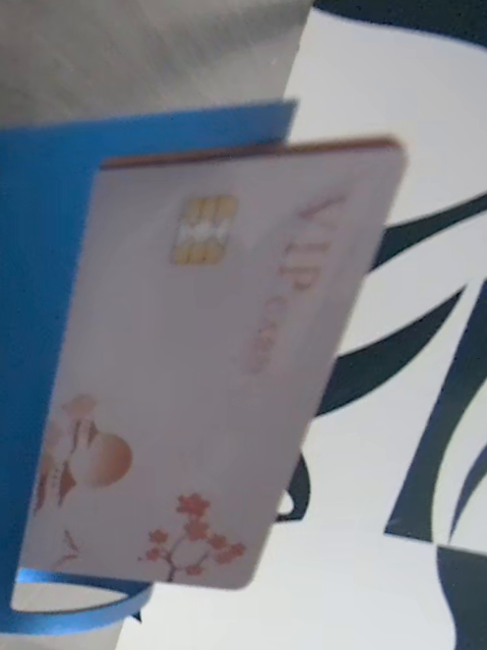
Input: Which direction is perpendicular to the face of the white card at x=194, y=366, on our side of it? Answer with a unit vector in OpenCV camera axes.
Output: x=0.33, y=0.22, z=-0.92
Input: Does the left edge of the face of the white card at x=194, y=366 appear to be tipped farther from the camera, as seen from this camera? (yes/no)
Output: no
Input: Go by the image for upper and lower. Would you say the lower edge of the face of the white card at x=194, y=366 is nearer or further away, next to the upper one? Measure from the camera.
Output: further away
